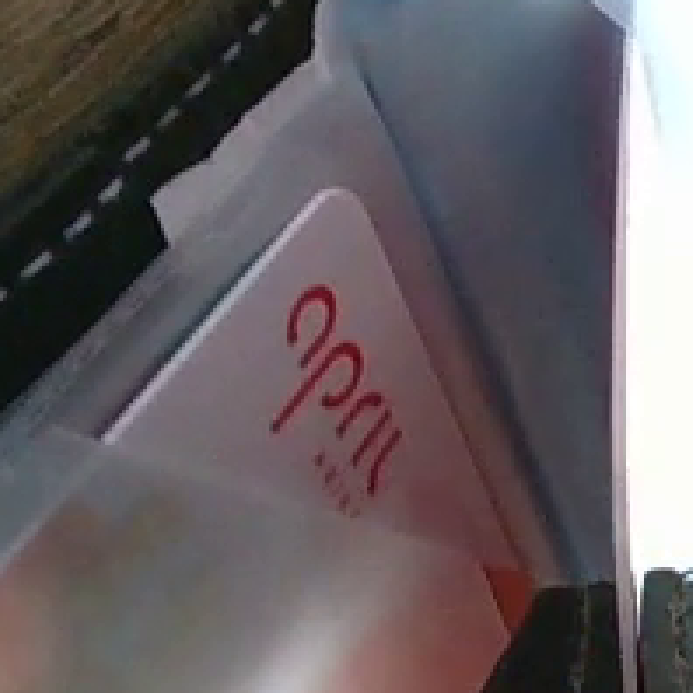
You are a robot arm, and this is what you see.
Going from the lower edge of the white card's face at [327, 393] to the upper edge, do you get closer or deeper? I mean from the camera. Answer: closer
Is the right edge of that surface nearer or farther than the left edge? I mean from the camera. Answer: farther
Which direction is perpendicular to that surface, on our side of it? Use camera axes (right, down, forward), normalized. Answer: x=0.71, y=0.31, z=-0.63
